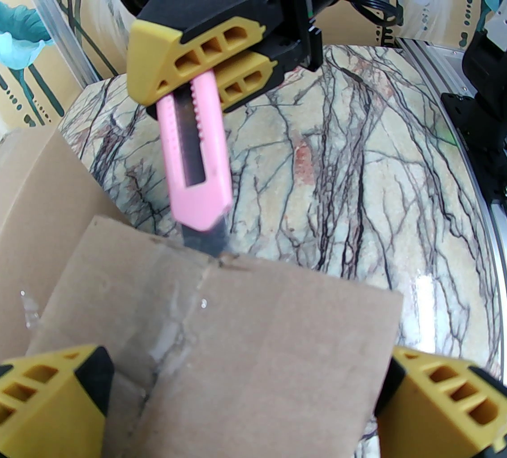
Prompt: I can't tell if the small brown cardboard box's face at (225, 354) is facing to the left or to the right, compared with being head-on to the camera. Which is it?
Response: left

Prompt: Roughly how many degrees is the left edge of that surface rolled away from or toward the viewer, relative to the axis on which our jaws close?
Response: away by 18 deg

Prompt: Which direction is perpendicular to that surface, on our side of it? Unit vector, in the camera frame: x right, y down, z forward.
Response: [-0.23, -0.49, -0.84]

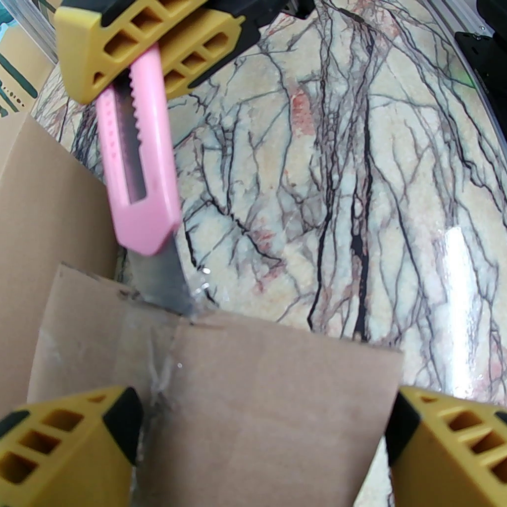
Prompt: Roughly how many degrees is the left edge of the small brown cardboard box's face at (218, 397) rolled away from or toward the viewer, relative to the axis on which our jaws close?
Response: away by 17 deg

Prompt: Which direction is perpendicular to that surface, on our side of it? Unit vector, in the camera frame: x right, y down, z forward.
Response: [-0.28, -0.34, -0.90]

